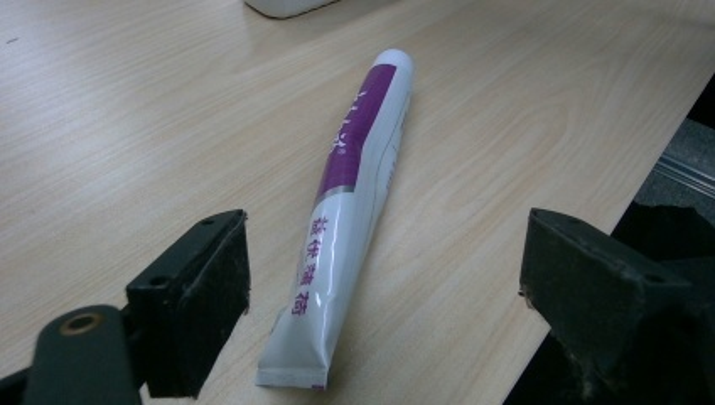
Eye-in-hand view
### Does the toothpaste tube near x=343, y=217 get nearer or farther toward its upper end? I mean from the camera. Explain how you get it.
Ends: upper x=399, y=50; lower x=284, y=392
Axis, lower to upper (right, down, forward): (0.24, -0.76, 0.61)
Result: farther

